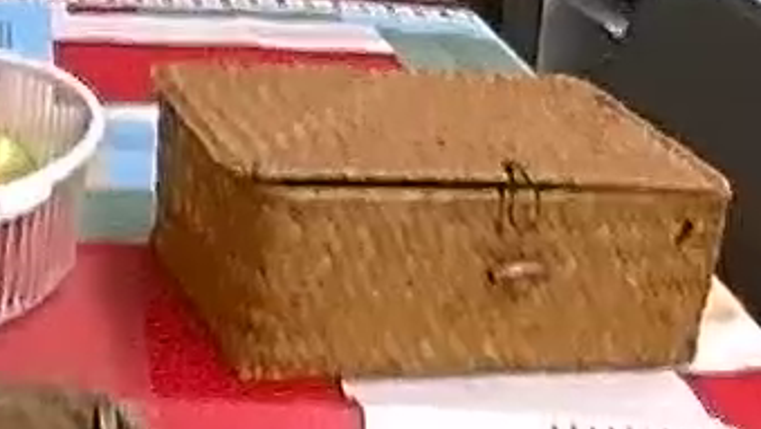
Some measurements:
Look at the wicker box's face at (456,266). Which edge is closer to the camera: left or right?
Left
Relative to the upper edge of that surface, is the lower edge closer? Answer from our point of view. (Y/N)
N
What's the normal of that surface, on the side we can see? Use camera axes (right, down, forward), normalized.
[0.38, 0.36, -0.85]
